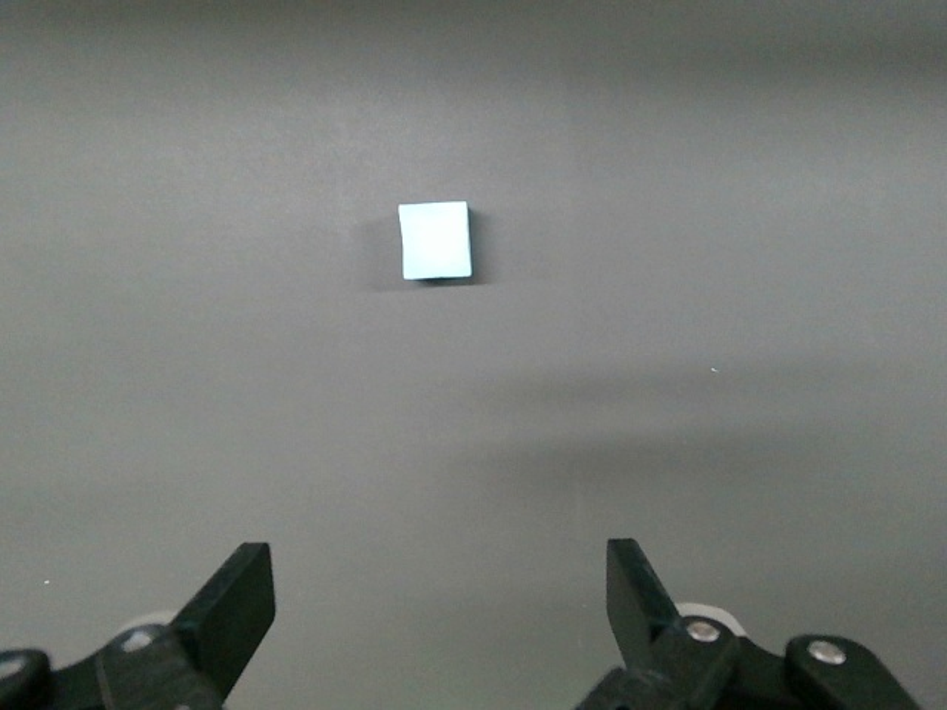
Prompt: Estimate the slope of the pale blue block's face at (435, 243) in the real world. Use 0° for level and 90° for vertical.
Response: 2 degrees

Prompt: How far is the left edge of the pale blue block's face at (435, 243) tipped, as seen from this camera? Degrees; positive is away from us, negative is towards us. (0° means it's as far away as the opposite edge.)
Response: 5

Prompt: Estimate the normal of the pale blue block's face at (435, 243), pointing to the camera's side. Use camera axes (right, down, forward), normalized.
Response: [-0.03, 0.17, -0.98]

